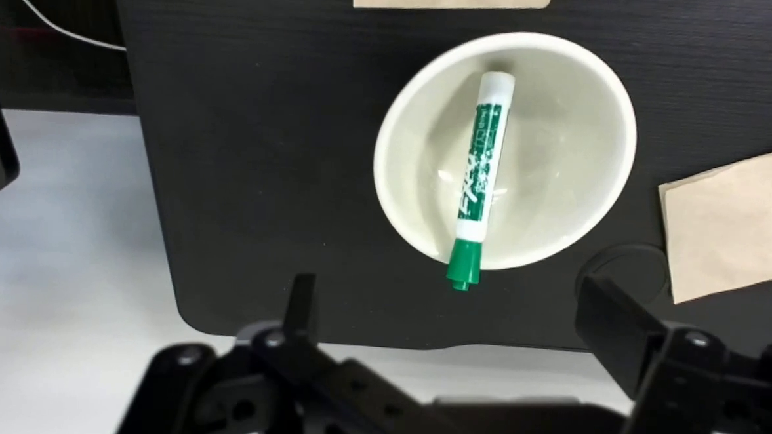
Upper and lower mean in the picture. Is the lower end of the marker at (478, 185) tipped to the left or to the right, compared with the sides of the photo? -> Left.
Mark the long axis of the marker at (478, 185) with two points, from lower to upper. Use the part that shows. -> (460, 290) and (498, 72)
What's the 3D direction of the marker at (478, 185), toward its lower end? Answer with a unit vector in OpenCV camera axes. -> [-0.15, 0.99, 0.08]
